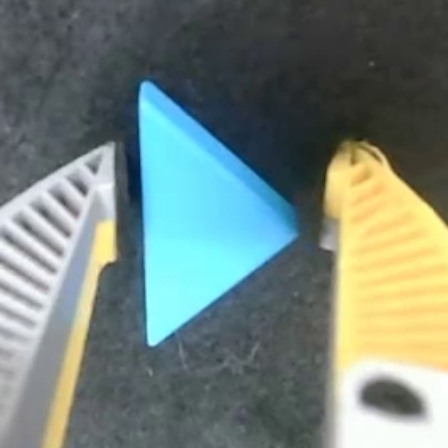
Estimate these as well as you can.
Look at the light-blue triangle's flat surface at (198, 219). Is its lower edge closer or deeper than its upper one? deeper
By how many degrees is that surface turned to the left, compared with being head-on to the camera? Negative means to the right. 4
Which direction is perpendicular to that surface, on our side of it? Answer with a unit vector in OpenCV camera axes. (-0.03, 0.54, -0.84)
